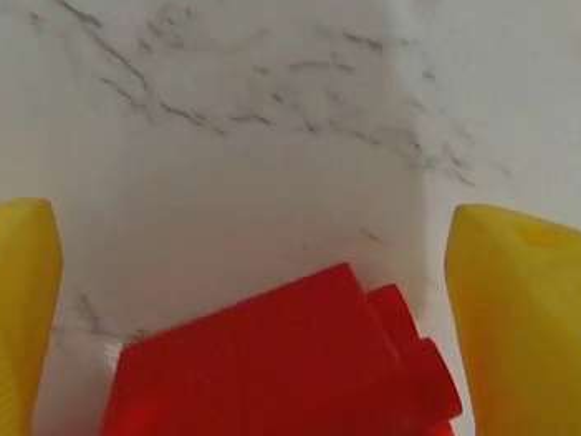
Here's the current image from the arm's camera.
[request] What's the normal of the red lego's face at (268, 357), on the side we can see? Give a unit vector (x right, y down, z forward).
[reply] [-0.31, -0.88, -0.37]
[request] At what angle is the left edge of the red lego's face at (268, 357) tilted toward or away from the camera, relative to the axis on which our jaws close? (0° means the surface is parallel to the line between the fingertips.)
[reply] 19° away from the camera
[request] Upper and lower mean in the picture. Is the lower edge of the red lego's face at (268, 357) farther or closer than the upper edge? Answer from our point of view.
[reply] Closer
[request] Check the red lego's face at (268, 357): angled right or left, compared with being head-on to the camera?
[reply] Left
